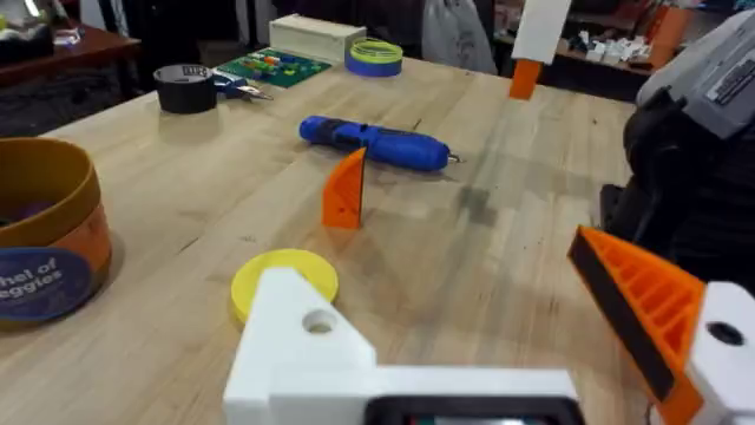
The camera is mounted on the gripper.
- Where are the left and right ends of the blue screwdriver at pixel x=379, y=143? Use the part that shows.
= x=300, y=124 and x=457, y=163
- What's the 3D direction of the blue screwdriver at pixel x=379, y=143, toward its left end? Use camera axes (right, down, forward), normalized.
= x=-0.93, y=-0.27, z=0.26
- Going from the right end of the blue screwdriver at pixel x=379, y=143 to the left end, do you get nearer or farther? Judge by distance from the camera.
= Farther.
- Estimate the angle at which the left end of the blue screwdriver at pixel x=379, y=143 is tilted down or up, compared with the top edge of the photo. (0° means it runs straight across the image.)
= Up by 14 degrees.
